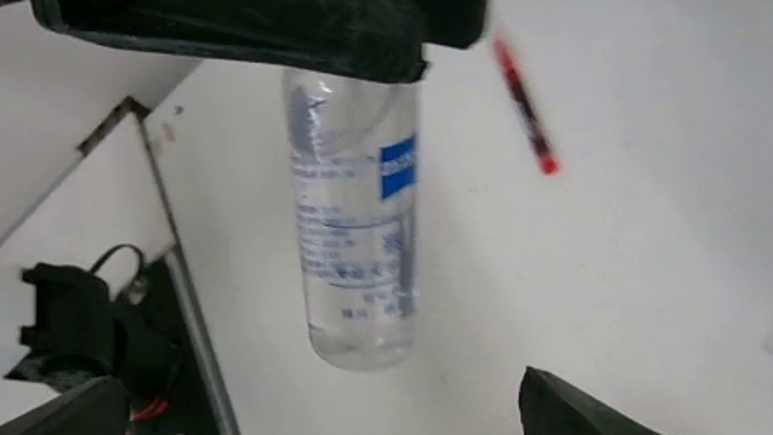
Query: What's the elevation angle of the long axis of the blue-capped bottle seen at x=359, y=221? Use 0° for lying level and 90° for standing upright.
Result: 43 degrees
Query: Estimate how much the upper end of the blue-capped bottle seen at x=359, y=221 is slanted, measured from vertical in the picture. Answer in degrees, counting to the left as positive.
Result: 3
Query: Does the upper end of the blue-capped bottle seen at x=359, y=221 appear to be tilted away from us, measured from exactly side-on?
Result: no
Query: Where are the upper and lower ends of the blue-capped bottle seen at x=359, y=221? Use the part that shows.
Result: x=352, y=66 and x=365, y=370
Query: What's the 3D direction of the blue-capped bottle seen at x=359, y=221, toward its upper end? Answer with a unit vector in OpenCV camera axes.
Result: (-0.02, -0.88, -0.47)
